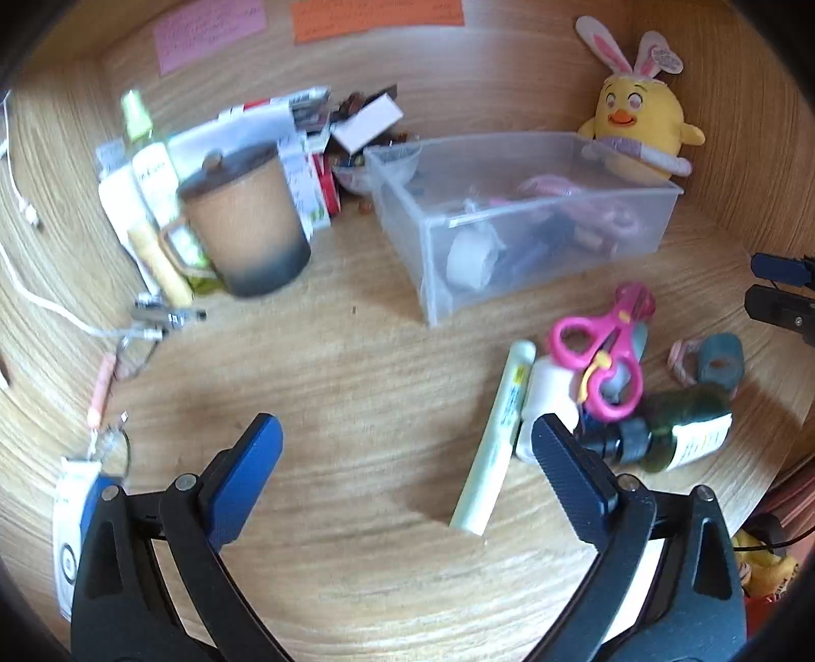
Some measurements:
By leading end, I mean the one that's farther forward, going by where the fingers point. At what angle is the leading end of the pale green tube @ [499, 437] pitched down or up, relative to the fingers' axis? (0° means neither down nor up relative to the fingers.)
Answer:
Up by 37 deg
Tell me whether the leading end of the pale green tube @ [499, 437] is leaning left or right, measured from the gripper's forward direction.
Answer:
Right
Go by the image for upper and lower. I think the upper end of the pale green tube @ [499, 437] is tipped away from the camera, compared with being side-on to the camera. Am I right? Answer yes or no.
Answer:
Yes
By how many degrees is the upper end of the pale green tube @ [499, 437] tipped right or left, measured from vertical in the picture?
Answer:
Right by 17 deg
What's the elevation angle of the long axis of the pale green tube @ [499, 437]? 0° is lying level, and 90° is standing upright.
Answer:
1 deg
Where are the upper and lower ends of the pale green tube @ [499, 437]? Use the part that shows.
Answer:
[525, 340] and [465, 531]
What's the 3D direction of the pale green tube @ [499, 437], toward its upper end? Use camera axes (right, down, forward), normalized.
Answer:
x=0.40, y=-0.73, z=0.56
